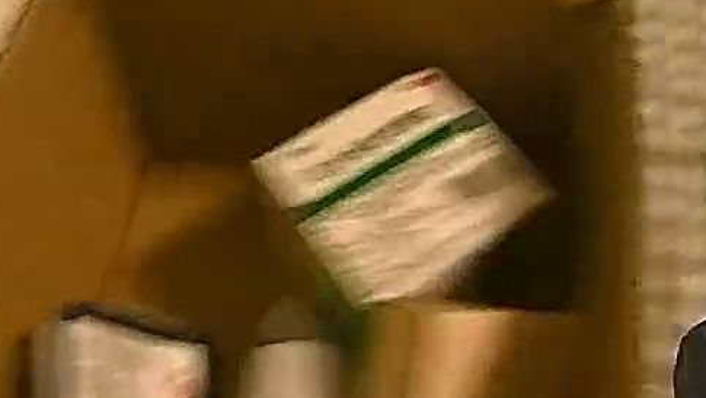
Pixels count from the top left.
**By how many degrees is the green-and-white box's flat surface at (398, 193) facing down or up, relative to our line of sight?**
up by 29°

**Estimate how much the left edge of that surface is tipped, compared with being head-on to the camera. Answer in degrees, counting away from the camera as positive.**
0

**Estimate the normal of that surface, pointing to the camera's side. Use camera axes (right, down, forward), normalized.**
(-0.04, -0.48, -0.88)

